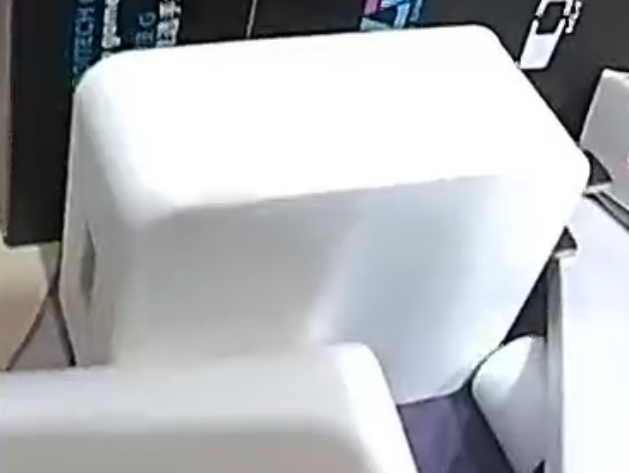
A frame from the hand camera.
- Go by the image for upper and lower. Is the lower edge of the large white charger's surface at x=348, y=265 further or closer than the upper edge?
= further
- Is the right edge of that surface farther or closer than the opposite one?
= farther
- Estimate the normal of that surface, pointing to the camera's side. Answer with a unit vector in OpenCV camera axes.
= [0.36, 0.69, -0.62]
